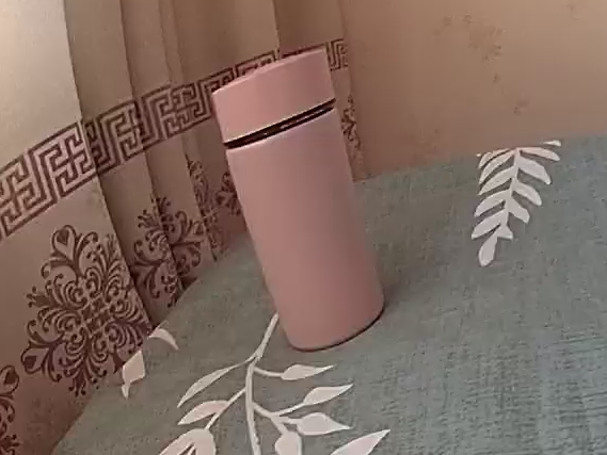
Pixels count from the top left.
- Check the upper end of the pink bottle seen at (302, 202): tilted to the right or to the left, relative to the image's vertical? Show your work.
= Ends: upper (269, 64); lower (347, 338)
Result: Left.
